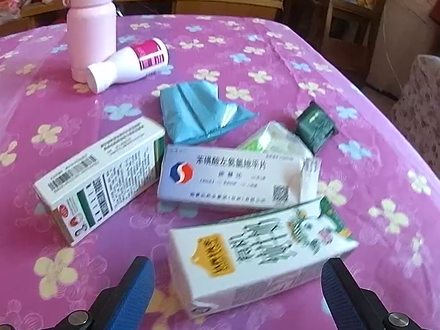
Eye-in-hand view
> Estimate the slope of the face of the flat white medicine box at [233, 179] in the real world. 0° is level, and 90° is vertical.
23 degrees
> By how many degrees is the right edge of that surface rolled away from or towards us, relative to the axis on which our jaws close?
away by 3 degrees
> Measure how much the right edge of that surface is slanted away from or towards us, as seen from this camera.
away by 4 degrees
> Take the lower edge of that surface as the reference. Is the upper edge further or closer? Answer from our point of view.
further
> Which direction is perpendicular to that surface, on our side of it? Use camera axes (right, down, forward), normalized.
x=0.02, y=-0.42, z=-0.91
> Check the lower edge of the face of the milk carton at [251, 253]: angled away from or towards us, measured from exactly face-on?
towards
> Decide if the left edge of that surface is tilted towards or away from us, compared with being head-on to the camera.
towards
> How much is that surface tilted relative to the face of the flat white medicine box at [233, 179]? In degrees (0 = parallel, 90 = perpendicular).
21 degrees
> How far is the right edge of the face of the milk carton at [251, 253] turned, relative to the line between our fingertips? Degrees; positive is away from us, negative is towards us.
11
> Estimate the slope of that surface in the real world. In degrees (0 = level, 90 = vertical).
3 degrees
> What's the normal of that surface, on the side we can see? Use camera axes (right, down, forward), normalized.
x=0.16, y=-0.69, z=-0.71
